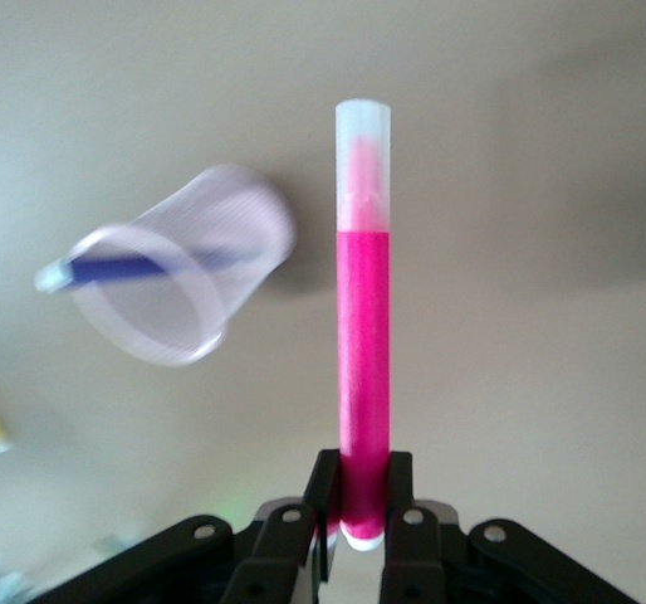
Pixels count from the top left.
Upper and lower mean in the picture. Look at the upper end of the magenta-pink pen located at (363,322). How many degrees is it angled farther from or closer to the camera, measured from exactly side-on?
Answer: 7° closer
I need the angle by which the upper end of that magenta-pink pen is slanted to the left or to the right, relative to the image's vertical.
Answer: 0°
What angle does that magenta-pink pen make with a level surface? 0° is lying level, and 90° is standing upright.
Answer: 32°
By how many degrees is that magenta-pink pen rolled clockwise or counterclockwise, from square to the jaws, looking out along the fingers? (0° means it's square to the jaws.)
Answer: 1° CW
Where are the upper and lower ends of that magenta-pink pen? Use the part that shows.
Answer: (362,100) and (364,550)
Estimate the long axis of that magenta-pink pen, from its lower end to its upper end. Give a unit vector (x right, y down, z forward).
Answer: [-0.01, -1.00, -0.06]
